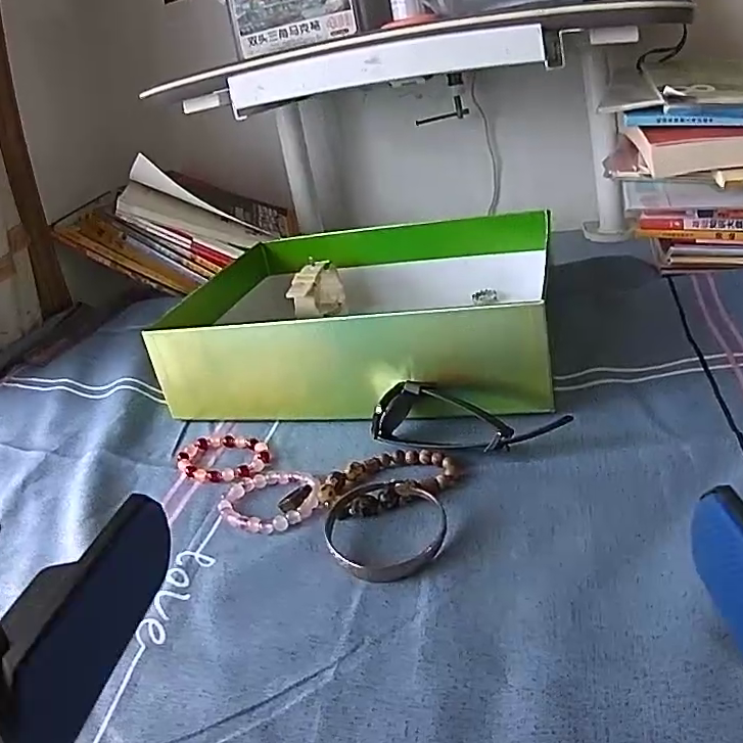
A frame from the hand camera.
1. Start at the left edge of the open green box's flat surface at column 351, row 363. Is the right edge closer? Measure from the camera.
yes
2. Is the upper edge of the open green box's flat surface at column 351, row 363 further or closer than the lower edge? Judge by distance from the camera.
closer
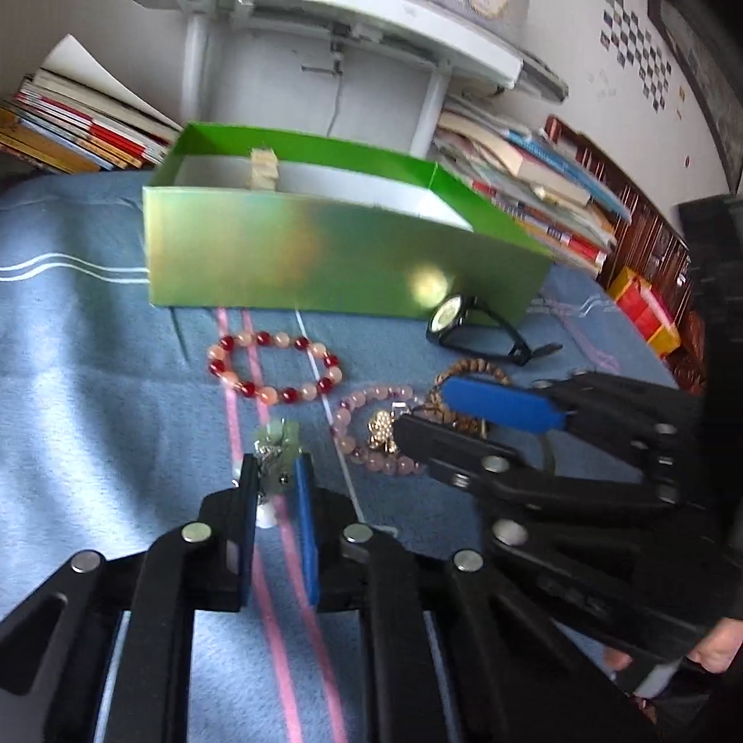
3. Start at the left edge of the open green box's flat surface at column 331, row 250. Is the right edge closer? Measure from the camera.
no
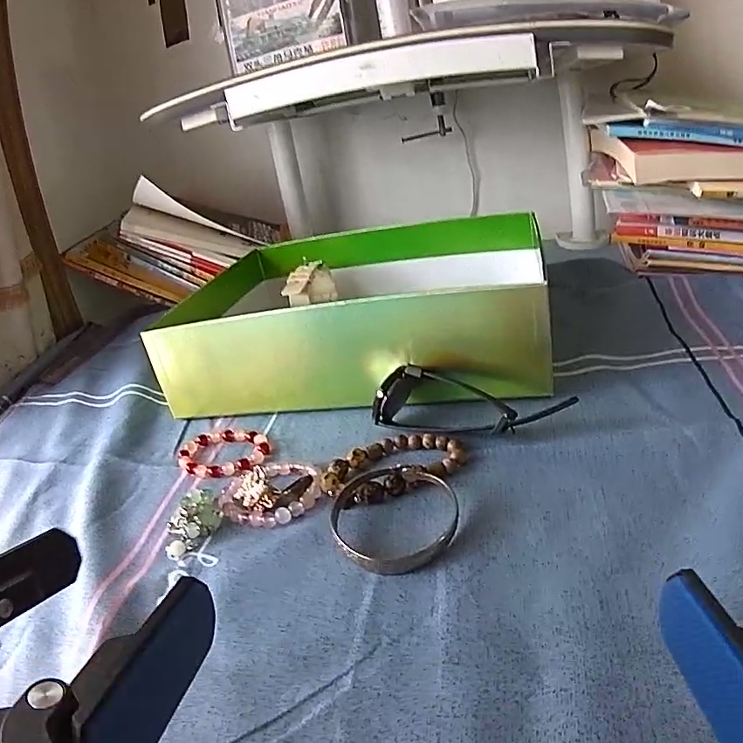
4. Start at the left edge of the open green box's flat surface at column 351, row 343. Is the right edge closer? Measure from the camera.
yes
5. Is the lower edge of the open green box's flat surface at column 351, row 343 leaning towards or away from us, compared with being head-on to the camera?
away
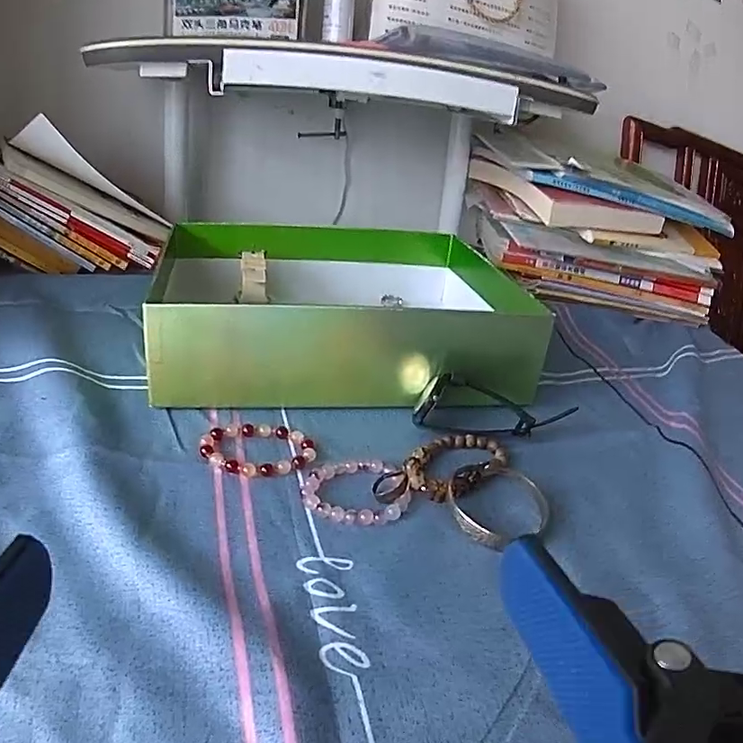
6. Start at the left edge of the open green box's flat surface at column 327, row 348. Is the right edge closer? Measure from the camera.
no
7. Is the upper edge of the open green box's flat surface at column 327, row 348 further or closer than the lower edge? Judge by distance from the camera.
closer
